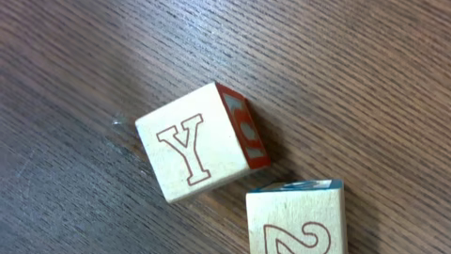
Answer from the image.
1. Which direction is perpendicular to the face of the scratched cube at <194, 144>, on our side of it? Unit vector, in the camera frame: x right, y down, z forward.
(-0.37, -0.07, -0.93)
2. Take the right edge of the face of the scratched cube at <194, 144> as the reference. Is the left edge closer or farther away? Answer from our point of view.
Farther away.
